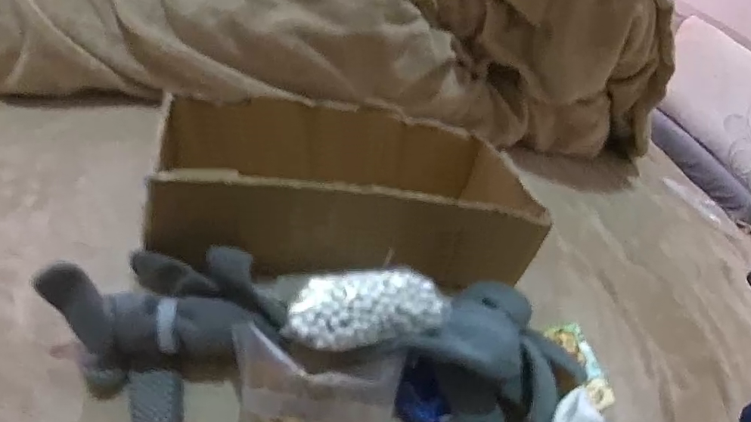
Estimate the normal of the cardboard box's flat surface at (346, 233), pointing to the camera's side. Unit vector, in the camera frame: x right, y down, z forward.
[0.24, 0.63, -0.74]
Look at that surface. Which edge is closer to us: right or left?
The left edge
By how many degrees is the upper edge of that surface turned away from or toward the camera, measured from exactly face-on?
Toward the camera by 43 degrees
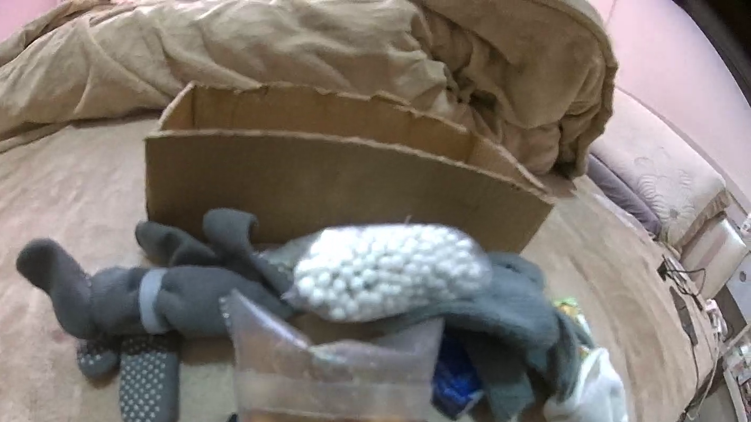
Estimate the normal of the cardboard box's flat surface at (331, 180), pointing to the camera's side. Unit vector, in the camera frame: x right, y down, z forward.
[0.25, 0.61, -0.75]
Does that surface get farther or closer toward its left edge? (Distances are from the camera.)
Closer
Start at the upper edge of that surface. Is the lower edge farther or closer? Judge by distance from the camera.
Farther
